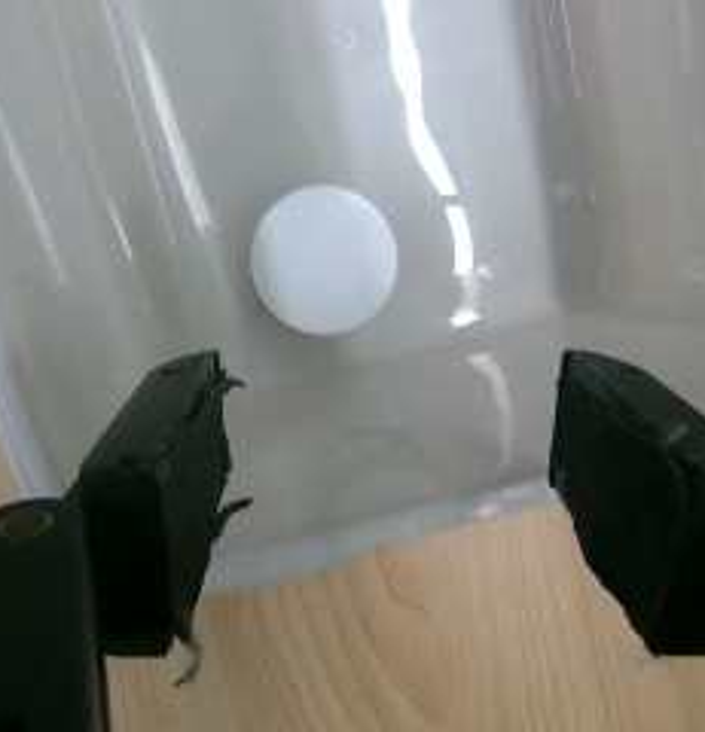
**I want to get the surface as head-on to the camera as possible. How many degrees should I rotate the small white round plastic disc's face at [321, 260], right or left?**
0 deg

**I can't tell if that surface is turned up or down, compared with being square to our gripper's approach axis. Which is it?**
Up

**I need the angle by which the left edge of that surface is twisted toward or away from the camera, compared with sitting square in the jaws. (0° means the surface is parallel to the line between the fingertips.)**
Toward by 1 deg

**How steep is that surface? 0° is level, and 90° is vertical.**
3 deg

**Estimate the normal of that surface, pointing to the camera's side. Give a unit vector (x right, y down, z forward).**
x=0.05, y=0.16, z=-0.99

